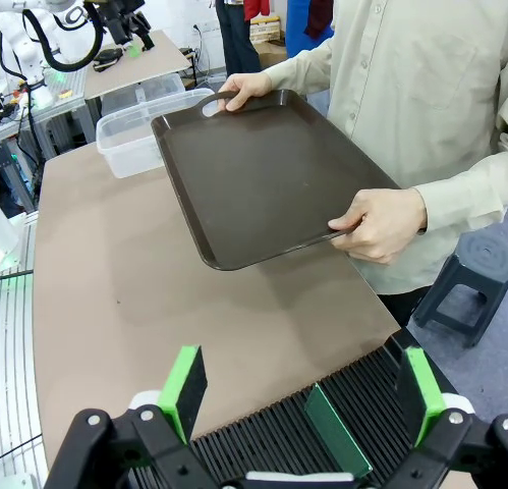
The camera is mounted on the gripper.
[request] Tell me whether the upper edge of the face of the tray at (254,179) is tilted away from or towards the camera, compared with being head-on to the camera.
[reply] away
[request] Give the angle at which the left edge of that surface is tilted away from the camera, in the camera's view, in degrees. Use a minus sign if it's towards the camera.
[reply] -1
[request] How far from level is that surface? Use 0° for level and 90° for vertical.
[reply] 4°
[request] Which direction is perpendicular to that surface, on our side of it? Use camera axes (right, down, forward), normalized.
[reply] [0.00, -0.67, -0.74]
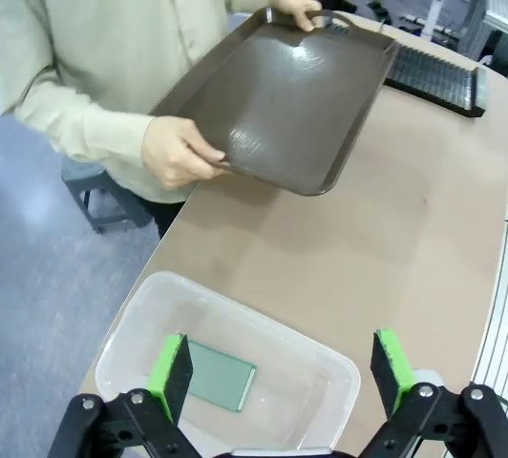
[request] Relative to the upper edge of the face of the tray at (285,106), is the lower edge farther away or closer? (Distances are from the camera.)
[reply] closer
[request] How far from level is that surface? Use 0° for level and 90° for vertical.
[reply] 5°
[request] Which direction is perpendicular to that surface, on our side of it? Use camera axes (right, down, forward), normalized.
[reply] [-0.14, -0.43, -0.89]
